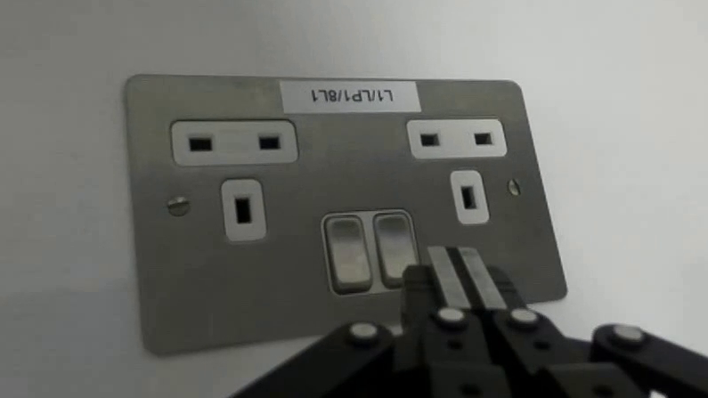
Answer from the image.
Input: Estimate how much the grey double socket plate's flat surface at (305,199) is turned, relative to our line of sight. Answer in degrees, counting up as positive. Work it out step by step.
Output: Normal (right, down, forward): [0.33, -0.29, -0.90]
Result: 18
